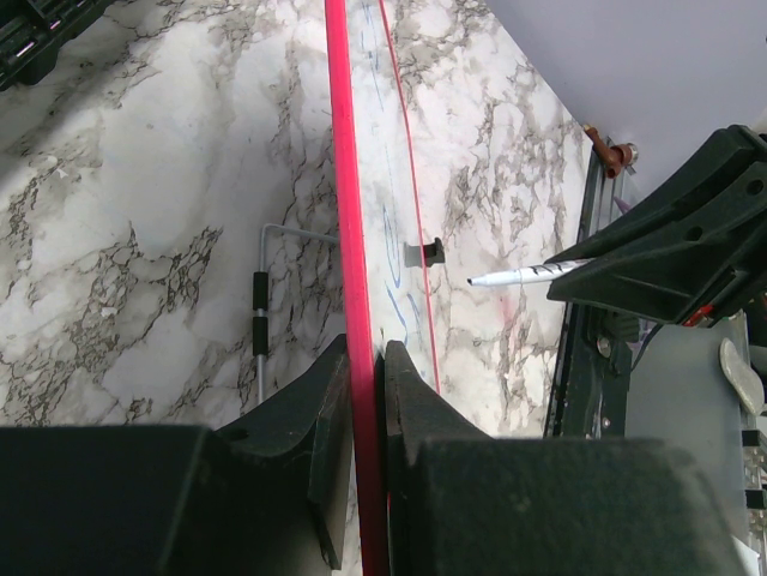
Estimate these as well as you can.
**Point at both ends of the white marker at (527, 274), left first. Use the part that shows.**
(468, 284) and (590, 264)

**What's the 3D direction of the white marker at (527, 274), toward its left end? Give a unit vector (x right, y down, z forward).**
[-0.99, 0.16, 0.02]

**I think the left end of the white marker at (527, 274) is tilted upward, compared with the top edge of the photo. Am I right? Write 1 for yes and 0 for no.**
0

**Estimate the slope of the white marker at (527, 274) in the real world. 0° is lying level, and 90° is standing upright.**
41°

